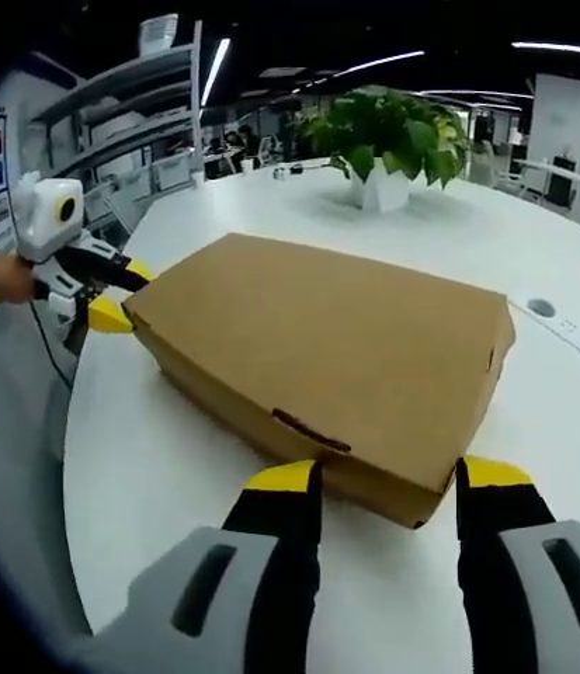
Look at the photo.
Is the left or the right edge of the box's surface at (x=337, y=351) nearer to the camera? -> Right
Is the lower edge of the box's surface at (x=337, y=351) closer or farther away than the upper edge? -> Closer
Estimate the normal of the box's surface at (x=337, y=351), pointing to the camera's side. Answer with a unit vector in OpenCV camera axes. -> x=-0.20, y=-0.75, z=-0.63
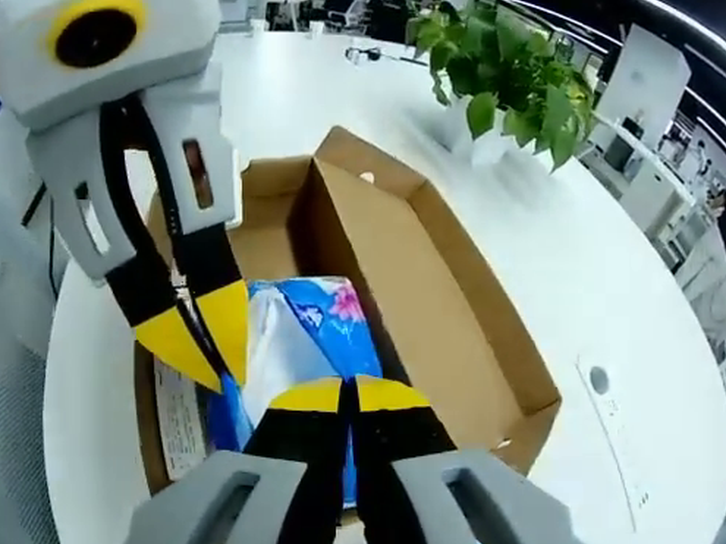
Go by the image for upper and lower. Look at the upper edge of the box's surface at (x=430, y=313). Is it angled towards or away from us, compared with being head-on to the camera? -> Away
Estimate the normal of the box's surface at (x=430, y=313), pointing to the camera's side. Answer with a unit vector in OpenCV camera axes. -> x=0.64, y=-0.59, z=-0.50
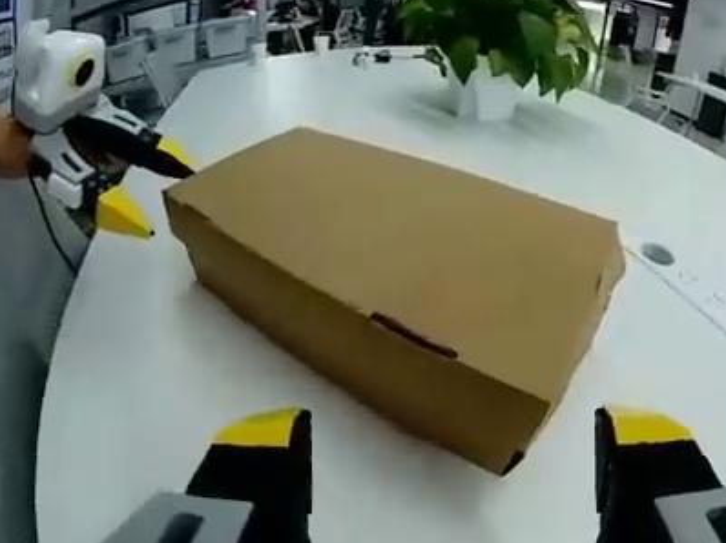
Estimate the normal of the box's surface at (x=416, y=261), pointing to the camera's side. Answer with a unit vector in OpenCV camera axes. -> x=-0.07, y=-0.77, z=-0.64
